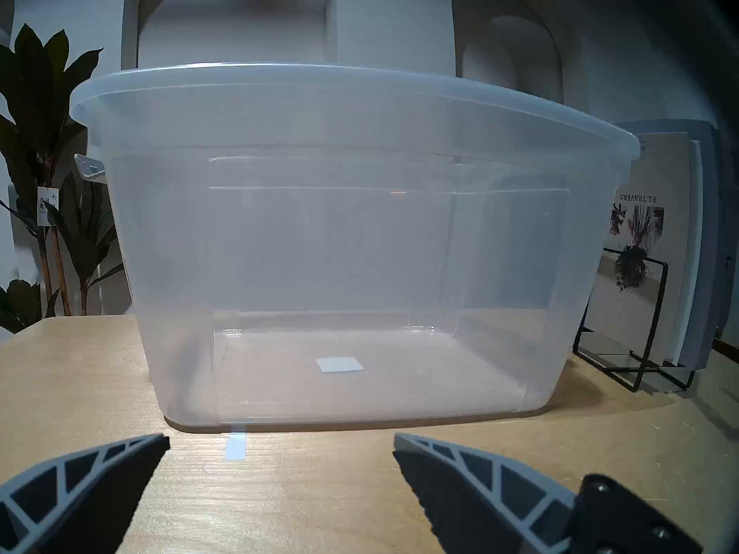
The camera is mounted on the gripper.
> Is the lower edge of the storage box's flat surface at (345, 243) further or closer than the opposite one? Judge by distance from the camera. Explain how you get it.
Normal (right, down, forward): x=0.28, y=0.28, z=-0.92
Result: further
